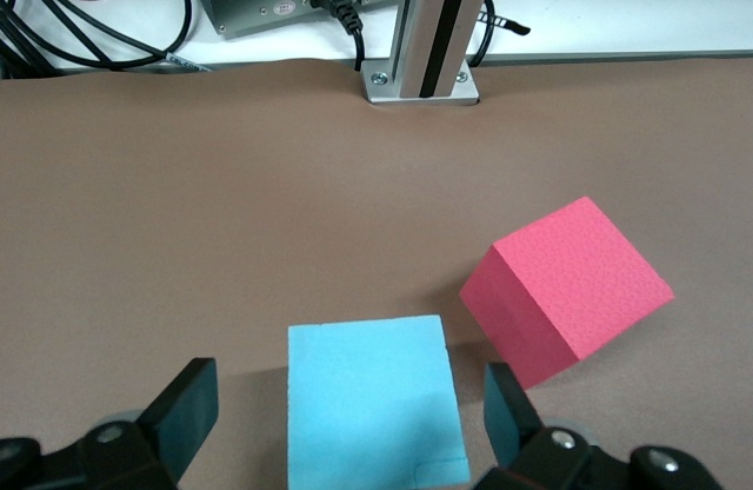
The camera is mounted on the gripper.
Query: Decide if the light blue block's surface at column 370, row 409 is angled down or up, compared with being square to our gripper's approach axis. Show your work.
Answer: Normal (right, down, forward): x=0.10, y=-0.46, z=-0.88
Fingers: x=0.01, y=-0.16, z=0.99
Result: Up
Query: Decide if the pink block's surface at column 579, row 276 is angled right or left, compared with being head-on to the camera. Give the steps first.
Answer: Normal (right, down, forward): x=0.09, y=-0.46, z=-0.89
Result: Right
